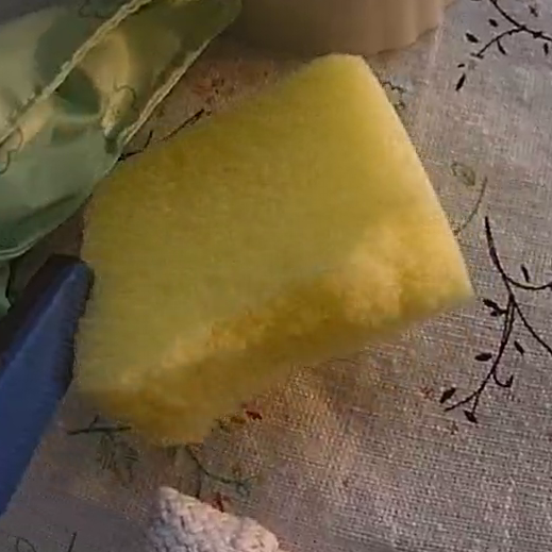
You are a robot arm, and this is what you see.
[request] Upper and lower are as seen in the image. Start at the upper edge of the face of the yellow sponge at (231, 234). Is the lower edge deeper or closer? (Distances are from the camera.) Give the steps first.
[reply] Normal (right, down, forward): (-0.37, -0.52, -0.77)
Result: closer
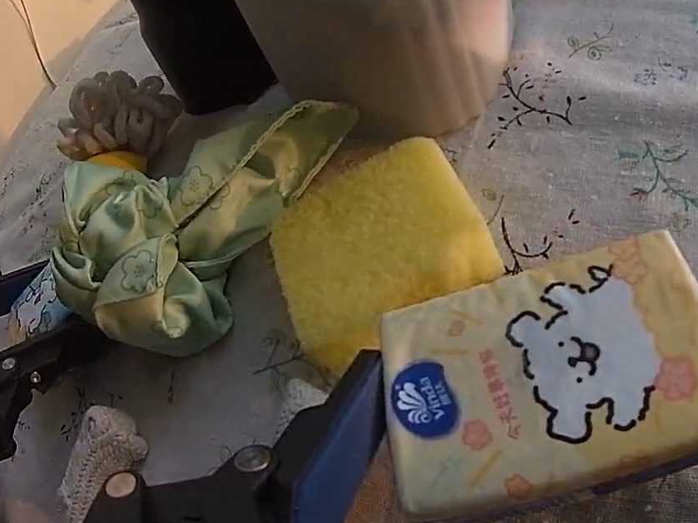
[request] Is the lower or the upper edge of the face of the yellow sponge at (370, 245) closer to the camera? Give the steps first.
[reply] Normal (right, down, forward): (-0.41, -0.49, -0.77)
Result: lower
